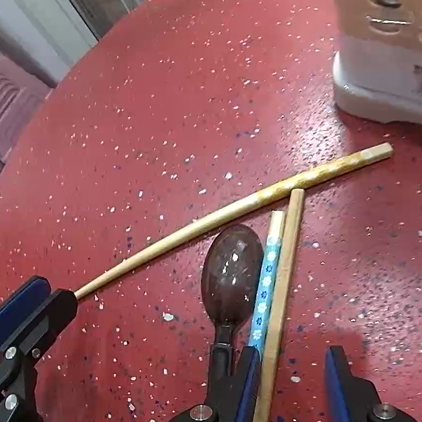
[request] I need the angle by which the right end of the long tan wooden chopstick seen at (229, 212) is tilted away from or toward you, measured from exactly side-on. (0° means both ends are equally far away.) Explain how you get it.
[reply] Ends: right (392, 148); left (75, 296)
Axis, left to right (right, down, forward): [0.89, -0.42, -0.19]
Result: toward by 12°
